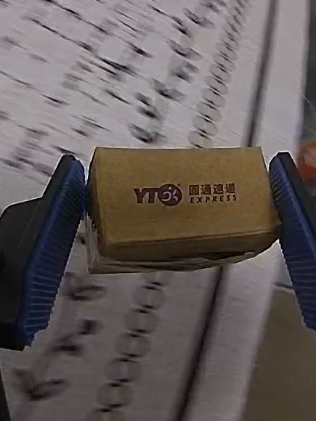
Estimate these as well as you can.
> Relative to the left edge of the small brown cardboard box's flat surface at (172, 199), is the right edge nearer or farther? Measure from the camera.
farther
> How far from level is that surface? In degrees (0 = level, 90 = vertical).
13 degrees
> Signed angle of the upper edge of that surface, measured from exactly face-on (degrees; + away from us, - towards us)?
17
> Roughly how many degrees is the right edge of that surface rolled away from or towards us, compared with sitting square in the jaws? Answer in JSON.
{"direction": "away", "degrees": 12}
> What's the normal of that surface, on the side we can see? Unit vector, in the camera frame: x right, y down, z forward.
[0.20, -0.26, -0.94]
